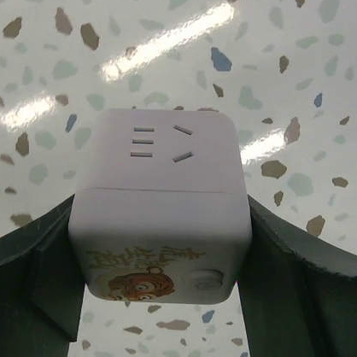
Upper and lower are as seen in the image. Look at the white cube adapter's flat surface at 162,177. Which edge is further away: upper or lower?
Upper.
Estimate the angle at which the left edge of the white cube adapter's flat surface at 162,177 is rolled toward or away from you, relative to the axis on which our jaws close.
2 deg toward.
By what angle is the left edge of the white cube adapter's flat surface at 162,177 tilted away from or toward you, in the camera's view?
3 deg toward.
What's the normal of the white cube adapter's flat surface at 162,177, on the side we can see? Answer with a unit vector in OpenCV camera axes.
(0.07, -0.60, -0.80)
